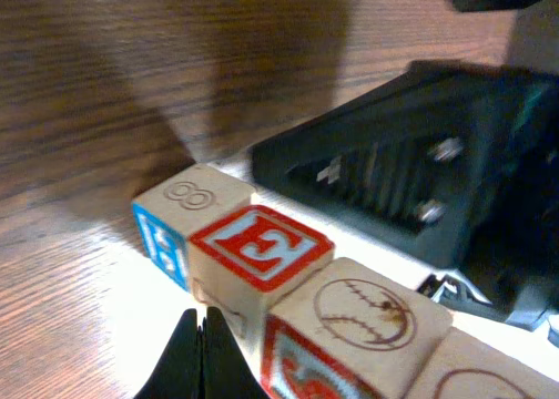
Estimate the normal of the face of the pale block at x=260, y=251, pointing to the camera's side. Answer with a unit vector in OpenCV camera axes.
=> [0.02, -0.81, -0.59]
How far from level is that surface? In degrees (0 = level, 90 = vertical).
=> 87 degrees
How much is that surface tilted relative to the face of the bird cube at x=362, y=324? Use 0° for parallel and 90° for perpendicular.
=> 1 degree
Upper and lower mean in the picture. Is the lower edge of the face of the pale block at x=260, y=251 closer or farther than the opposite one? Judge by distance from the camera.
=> closer
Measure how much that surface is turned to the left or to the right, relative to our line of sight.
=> 0 degrees
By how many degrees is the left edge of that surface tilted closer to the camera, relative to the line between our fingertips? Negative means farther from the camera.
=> -6
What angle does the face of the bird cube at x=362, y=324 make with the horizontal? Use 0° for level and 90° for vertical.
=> 87 degrees
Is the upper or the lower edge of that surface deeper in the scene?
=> upper
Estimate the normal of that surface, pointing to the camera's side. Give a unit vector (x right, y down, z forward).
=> [0.03, -0.82, -0.57]
